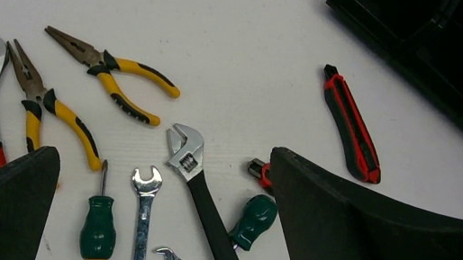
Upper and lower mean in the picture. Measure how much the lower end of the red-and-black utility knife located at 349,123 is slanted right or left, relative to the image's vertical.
21 degrees right
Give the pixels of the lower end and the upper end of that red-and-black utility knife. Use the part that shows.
372,184 and 327,64
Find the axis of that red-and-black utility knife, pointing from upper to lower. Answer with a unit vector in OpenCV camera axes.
[0.28, 0.95, -0.12]
